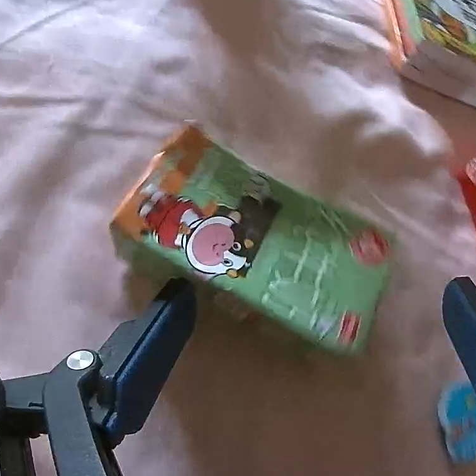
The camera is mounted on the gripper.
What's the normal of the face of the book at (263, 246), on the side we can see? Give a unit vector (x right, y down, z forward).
[0.17, -0.38, -0.91]

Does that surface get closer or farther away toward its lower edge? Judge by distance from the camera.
closer

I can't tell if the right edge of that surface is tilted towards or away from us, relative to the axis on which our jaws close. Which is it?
away

